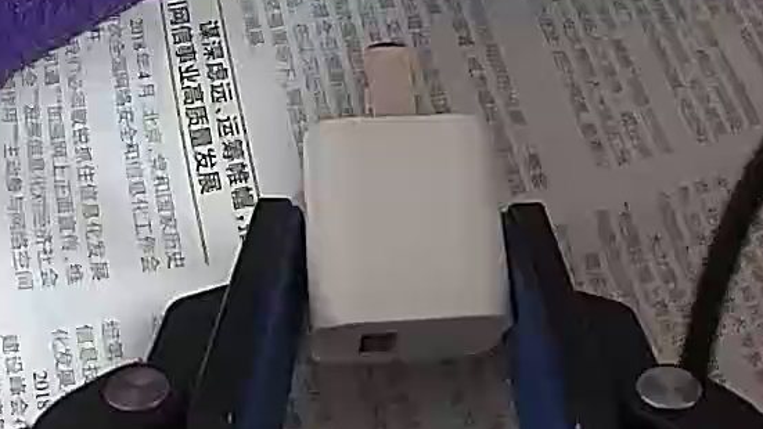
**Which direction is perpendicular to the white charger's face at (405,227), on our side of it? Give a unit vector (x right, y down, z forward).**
[0.08, -0.28, -0.96]

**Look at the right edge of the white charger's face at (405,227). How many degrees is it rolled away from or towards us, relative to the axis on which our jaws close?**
away from us by 5°

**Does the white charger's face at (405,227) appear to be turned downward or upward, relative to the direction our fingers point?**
upward

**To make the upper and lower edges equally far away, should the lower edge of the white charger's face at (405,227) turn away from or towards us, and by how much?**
turn it away from us by 15°

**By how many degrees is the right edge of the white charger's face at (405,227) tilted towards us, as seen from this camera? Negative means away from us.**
-6

